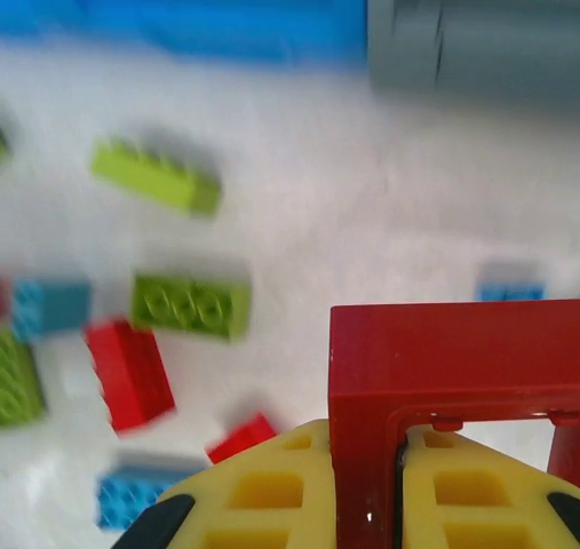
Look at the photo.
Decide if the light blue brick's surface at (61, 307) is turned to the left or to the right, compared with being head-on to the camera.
right
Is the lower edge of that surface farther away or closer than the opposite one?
farther away
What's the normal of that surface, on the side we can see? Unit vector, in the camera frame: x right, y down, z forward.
(0.95, 0.09, -0.30)
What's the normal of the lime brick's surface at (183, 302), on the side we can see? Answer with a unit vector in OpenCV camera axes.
(-0.31, 0.07, -0.95)
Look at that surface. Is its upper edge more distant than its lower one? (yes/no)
no
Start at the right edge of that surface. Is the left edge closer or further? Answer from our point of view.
further
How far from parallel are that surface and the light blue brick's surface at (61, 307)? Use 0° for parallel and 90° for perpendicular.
90°
